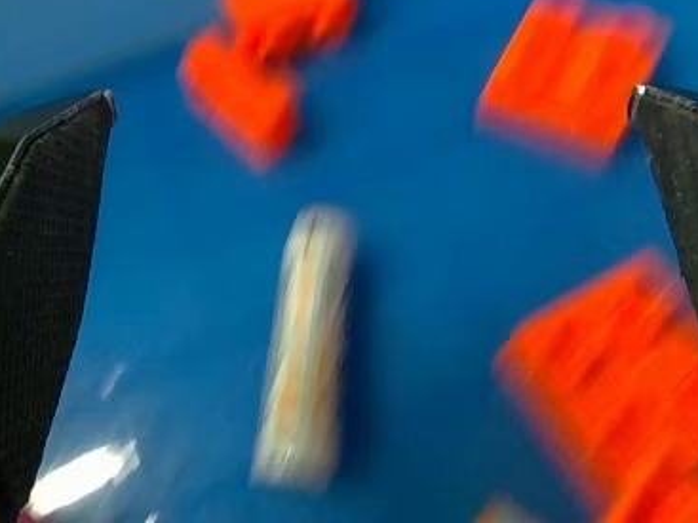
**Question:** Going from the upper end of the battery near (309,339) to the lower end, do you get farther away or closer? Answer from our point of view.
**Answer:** closer

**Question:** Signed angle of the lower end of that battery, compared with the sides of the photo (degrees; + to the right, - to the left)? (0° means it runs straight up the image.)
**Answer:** -5

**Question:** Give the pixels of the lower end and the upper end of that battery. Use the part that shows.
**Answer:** (297,488) and (320,205)

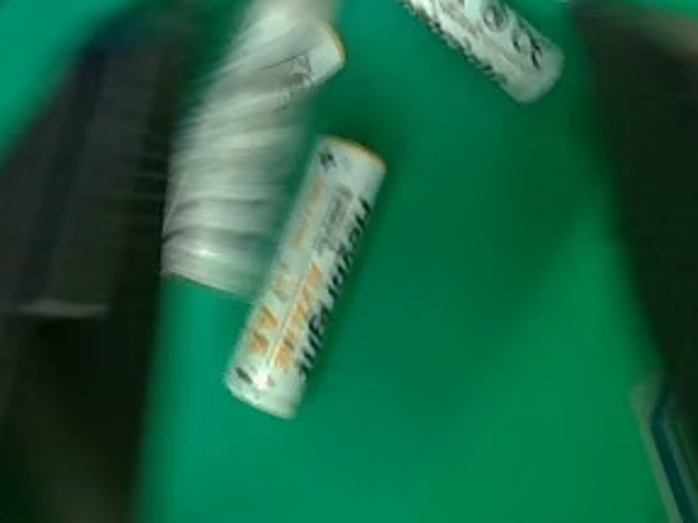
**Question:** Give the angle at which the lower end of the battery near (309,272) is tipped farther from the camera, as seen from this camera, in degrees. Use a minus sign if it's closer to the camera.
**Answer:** 1

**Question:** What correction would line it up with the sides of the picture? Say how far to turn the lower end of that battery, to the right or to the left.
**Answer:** turn it 22 degrees right

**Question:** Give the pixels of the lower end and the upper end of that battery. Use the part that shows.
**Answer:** (255,407) and (360,146)

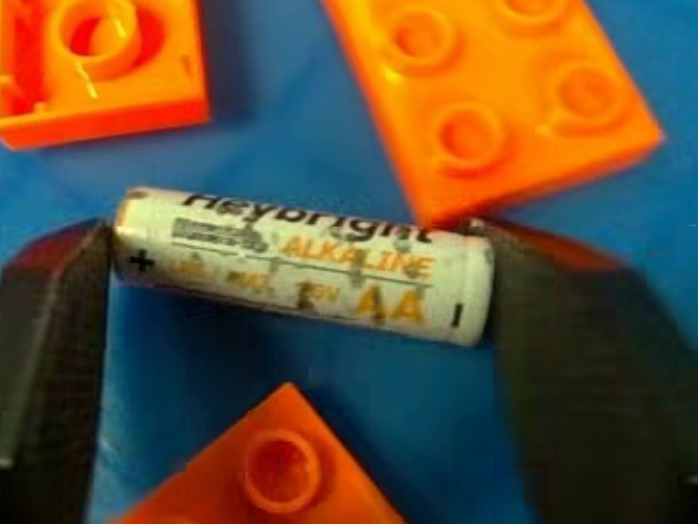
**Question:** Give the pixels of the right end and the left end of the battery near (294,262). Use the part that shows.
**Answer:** (489,297) and (114,230)

